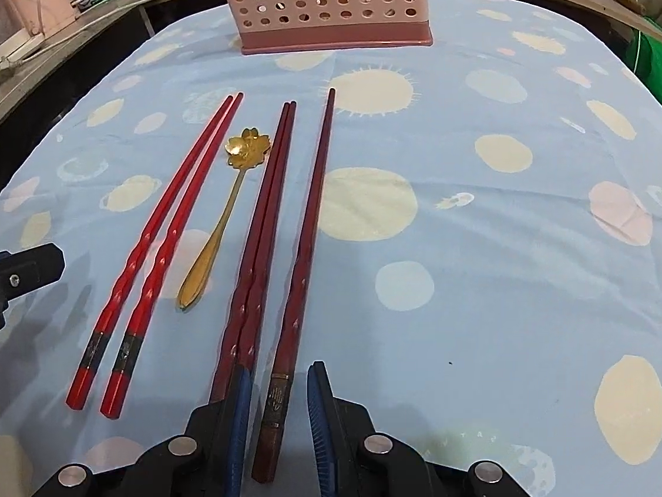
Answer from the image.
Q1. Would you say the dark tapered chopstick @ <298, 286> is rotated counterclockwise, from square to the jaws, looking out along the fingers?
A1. No

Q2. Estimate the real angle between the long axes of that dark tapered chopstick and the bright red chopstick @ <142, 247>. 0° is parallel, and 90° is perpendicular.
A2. 4°

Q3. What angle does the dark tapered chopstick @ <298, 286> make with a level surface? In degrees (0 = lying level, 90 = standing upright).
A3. 1°

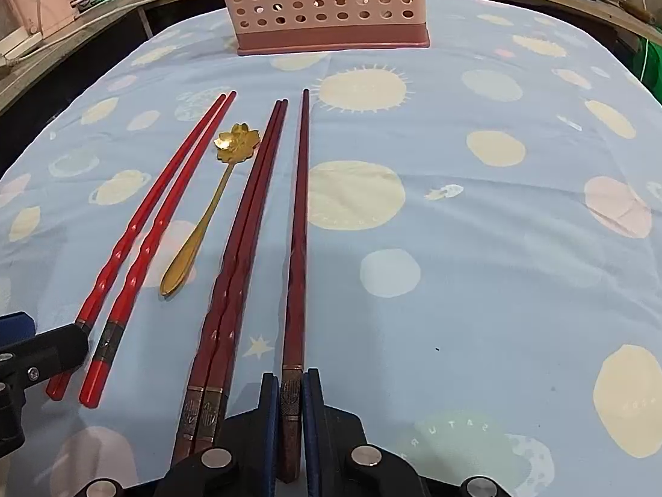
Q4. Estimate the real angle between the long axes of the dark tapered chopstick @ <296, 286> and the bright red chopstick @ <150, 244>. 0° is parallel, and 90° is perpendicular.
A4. 7°

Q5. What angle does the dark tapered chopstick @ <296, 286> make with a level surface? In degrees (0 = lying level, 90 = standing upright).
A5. 1°

